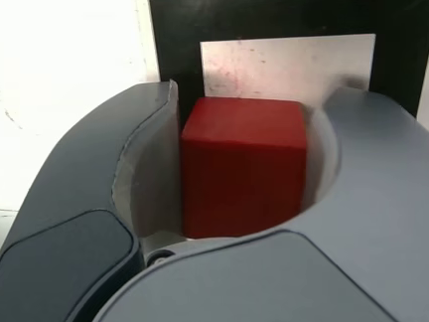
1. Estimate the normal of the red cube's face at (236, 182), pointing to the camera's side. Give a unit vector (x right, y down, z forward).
x=-0.18, y=0.39, z=-0.90
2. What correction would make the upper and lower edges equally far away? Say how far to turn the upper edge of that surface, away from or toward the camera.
Turn it away from the camera by 26 degrees.
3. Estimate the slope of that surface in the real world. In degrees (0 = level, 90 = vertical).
12 degrees.
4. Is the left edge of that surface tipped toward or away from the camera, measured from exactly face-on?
Away.
